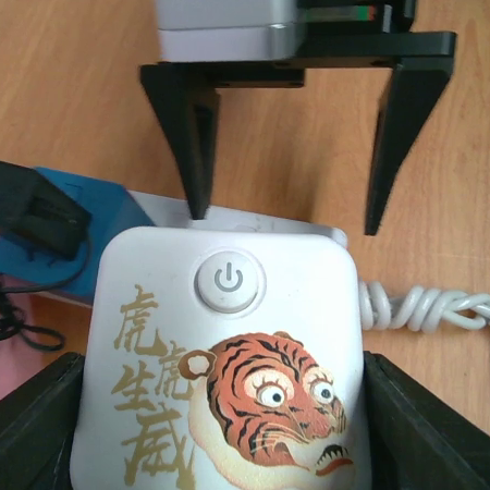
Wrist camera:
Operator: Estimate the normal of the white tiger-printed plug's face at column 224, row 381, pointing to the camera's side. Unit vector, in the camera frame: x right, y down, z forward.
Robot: [0.07, -0.31, -0.95]
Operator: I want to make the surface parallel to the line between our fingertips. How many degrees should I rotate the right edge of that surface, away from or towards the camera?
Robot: Turn it 1° towards the camera
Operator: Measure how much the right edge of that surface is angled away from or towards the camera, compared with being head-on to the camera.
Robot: 2° away from the camera
